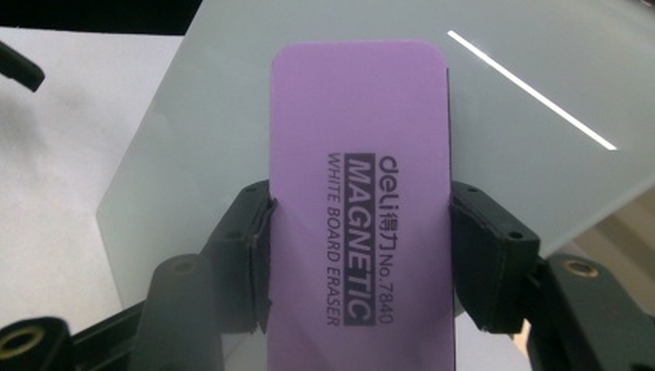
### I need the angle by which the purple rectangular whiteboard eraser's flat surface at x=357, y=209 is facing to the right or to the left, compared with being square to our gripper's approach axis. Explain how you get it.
Normal (right, down, forward): x=-0.10, y=-0.07, z=-0.99
Fingers: x=-0.01, y=-0.30, z=0.96
Result: 7 degrees left

